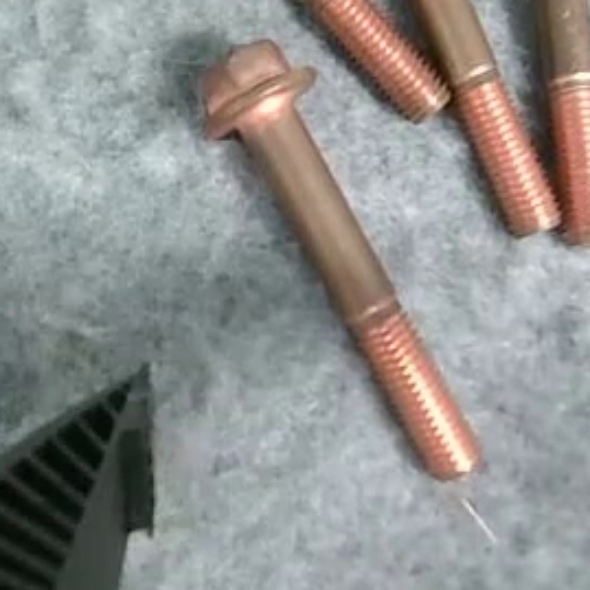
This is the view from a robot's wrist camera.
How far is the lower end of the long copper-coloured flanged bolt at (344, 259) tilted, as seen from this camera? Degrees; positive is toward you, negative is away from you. -1
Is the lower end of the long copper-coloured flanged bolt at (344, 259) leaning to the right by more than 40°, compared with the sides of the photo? no
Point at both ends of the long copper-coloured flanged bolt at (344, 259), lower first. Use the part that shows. (460, 475) and (232, 51)
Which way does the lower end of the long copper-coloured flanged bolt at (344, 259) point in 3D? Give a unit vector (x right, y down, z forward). [0.47, 0.88, 0.02]
